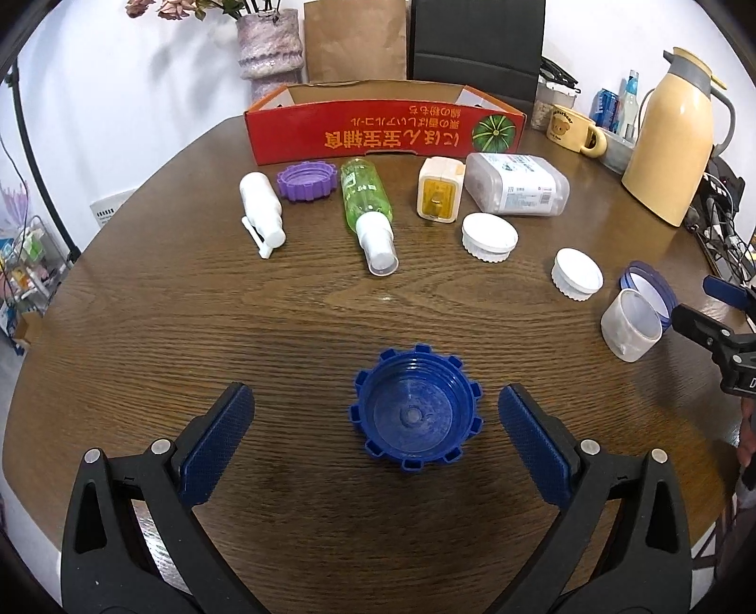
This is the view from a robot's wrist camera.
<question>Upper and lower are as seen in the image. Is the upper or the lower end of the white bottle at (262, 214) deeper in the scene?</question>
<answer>Upper</answer>
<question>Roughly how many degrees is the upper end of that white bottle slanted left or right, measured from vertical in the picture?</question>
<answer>Left by 14 degrees</answer>
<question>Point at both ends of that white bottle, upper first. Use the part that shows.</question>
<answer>(252, 172) and (273, 257)</answer>
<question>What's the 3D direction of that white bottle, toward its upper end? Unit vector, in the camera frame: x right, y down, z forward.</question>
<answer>[-0.41, -0.84, 0.37]</answer>
